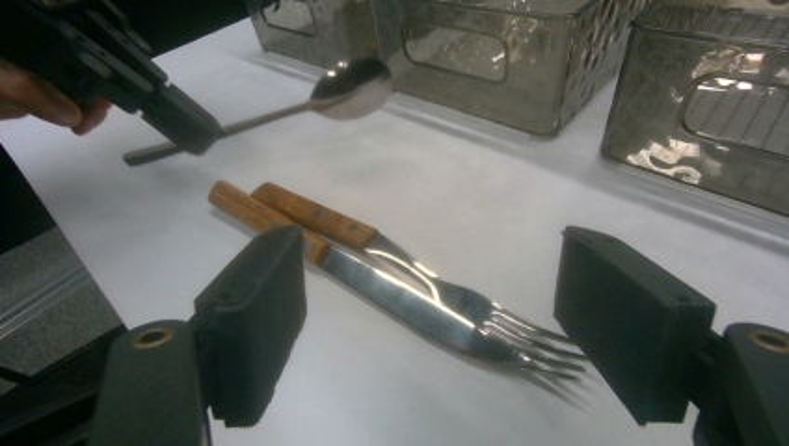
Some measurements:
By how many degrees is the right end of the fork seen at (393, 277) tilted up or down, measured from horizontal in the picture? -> Down by 31°.
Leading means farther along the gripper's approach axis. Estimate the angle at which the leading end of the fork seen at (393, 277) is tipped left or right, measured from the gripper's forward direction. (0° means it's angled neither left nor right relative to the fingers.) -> Left by 55°.
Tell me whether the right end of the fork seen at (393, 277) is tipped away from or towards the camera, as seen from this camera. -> Towards the camera.
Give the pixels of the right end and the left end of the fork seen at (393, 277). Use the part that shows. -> (575, 387) and (223, 173)
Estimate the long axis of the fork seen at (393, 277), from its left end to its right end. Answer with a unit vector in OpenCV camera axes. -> x=0.79, y=0.42, z=-0.44
